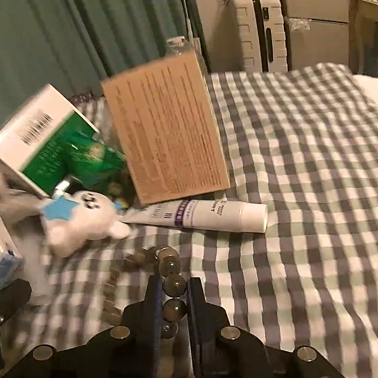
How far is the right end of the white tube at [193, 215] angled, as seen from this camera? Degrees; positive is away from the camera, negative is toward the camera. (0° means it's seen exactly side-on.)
-23
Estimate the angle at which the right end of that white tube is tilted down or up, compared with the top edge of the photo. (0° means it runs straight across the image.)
1 degree down
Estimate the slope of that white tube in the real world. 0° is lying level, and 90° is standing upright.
6 degrees
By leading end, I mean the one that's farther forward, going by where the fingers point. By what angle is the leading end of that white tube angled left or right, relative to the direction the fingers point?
65 degrees left
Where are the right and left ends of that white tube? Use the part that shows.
[267, 217] and [120, 214]
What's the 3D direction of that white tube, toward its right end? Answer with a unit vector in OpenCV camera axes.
(0.93, -0.02, -0.38)
